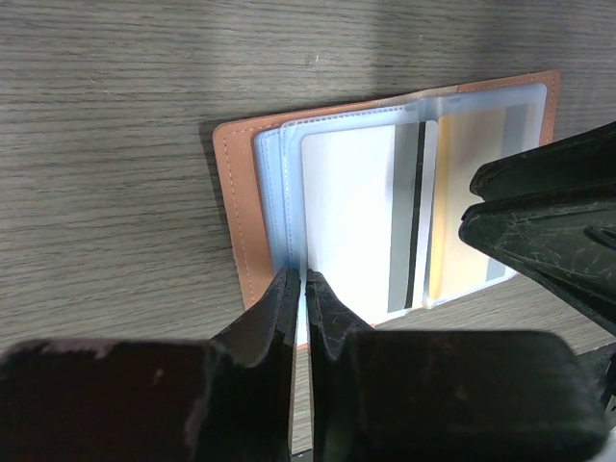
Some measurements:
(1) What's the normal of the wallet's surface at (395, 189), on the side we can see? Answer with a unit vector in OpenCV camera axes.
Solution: (0.38, 0.30, -0.87)
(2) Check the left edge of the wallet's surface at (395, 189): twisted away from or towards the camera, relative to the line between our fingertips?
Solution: Towards the camera
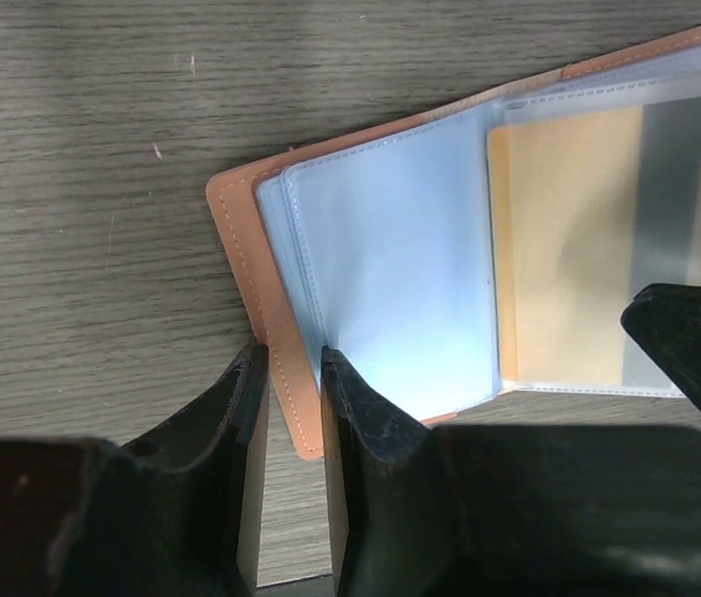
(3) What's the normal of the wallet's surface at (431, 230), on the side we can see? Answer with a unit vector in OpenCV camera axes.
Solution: (0.23, 0.38, -0.89)
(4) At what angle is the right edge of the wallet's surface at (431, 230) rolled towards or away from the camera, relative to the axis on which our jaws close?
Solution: 8 deg away from the camera
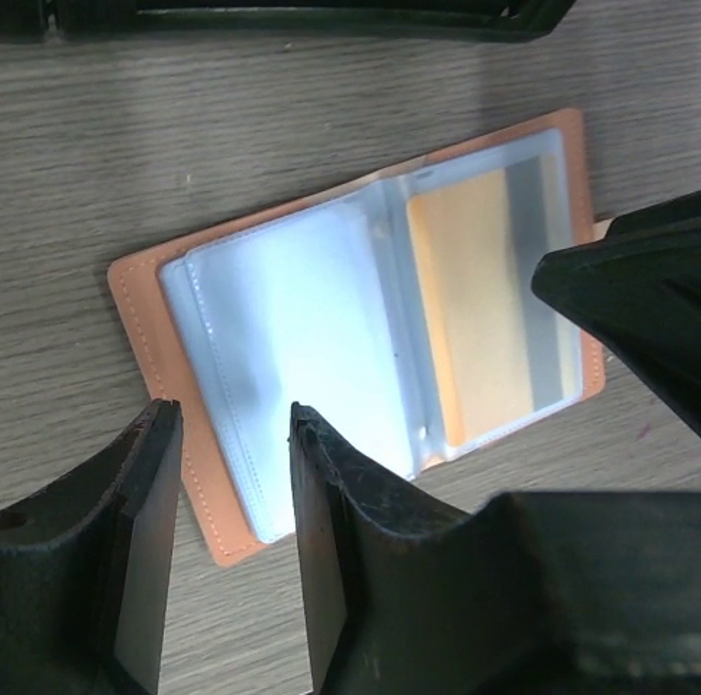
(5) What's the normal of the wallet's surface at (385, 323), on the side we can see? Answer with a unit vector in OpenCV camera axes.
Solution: (0.41, 0.23, -0.88)
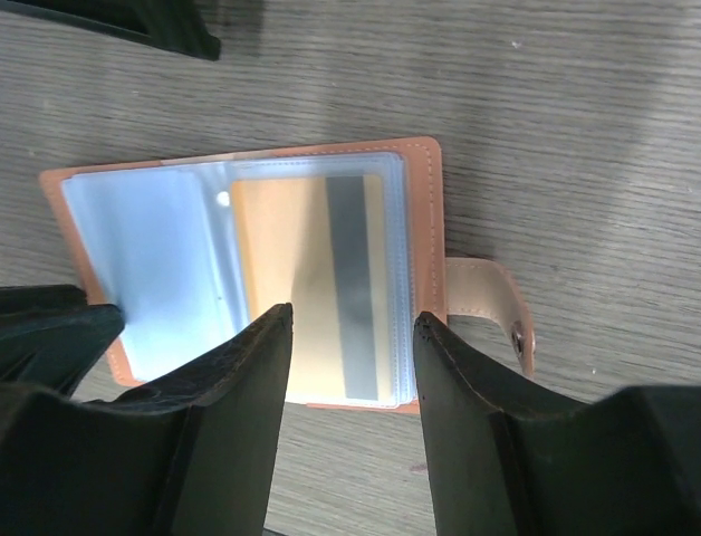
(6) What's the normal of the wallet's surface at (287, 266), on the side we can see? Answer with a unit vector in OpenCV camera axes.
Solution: (-0.23, 0.32, -0.92)
